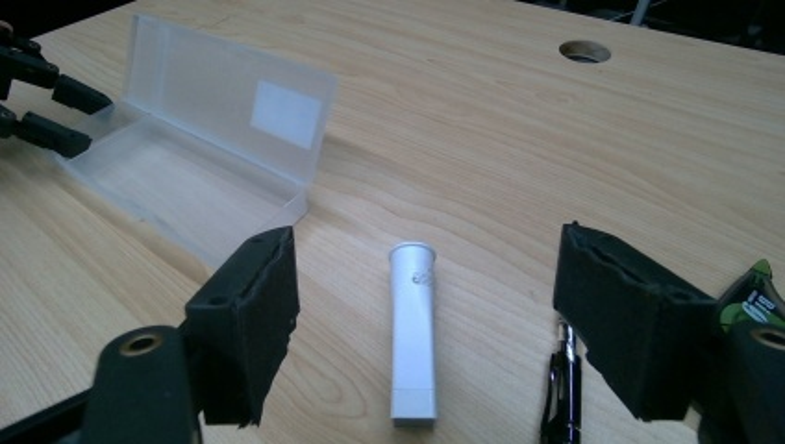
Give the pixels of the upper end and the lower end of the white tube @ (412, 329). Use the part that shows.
(410, 243) and (414, 426)
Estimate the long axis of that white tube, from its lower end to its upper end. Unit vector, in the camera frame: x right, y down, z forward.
(0.01, -0.78, 0.62)
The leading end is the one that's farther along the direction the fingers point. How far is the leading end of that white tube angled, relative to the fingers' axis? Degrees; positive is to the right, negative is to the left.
1
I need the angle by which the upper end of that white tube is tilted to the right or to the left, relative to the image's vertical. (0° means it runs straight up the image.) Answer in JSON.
{"direction": "left", "degrees": 1}
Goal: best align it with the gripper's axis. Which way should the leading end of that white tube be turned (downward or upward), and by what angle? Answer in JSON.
{"turn": "down", "degrees": 34}
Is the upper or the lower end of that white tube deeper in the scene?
the upper end
